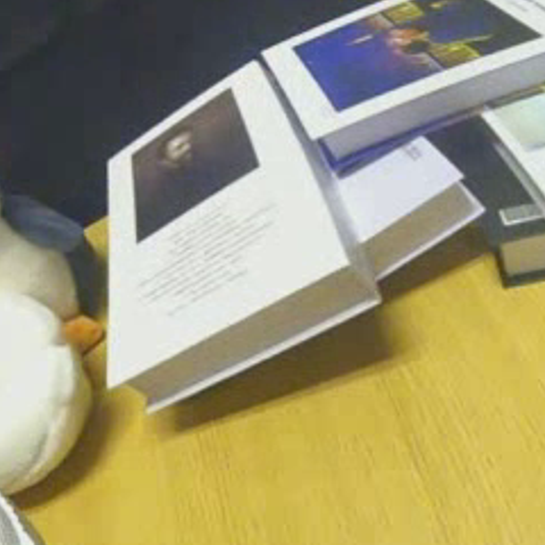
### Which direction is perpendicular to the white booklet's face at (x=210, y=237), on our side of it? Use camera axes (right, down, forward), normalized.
[-0.56, -0.57, -0.60]

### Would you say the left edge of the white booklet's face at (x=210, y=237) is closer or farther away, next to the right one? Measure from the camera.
farther away

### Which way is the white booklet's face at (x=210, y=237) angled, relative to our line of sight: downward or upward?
upward

